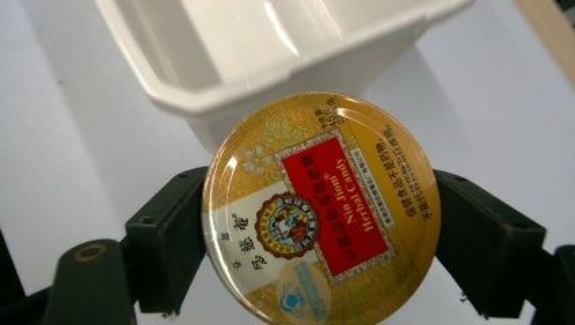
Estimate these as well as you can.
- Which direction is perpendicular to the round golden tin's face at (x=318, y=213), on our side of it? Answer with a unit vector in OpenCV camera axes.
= x=0.07, y=-0.13, z=-0.99
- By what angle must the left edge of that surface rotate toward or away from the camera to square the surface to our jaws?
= turn it 4 degrees away from the camera
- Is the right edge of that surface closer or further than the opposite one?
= further
